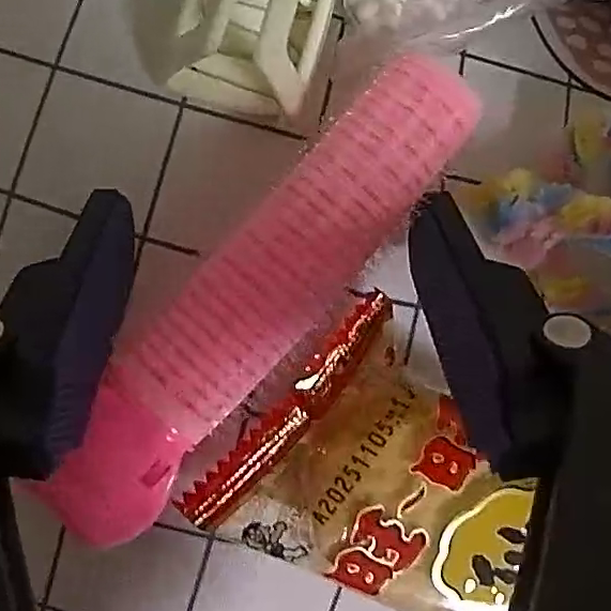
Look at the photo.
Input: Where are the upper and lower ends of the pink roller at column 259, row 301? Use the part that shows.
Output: column 449, row 69 and column 53, row 513
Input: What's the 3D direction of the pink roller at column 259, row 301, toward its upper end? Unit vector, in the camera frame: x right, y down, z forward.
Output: x=0.63, y=-0.77, z=0.11
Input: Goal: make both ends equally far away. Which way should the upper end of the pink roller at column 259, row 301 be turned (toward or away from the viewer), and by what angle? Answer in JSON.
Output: {"turn": "toward", "degrees": 5}
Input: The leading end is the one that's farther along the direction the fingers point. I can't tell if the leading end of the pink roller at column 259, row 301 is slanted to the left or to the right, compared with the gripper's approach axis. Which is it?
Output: right
